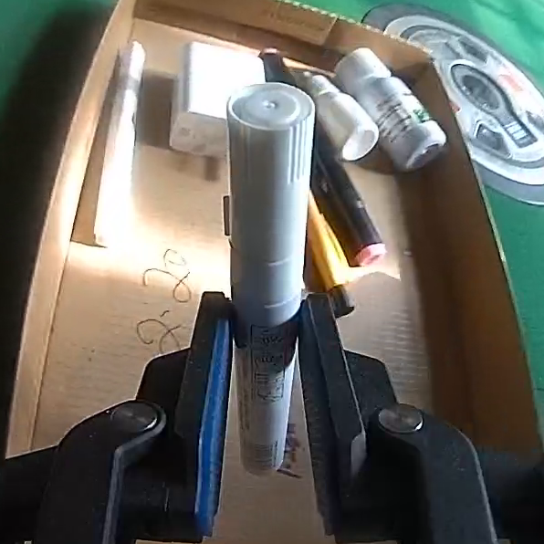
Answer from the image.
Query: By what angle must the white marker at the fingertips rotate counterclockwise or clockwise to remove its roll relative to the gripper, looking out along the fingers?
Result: 0 degrees.
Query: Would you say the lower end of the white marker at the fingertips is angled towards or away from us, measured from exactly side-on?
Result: Away from us.
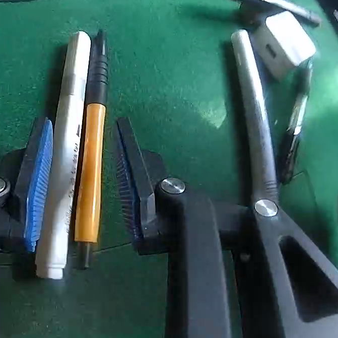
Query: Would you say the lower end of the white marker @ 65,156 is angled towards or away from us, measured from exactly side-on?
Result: Towards us.
